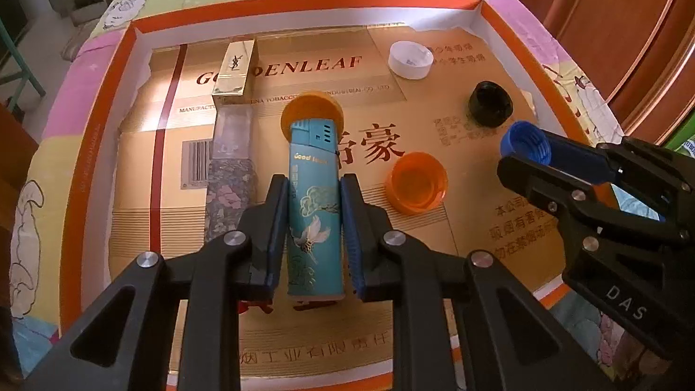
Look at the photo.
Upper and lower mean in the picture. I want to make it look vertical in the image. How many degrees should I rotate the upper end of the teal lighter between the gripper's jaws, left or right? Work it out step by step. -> Ends: upper column 313, row 118; lower column 314, row 300
Result: 0°.
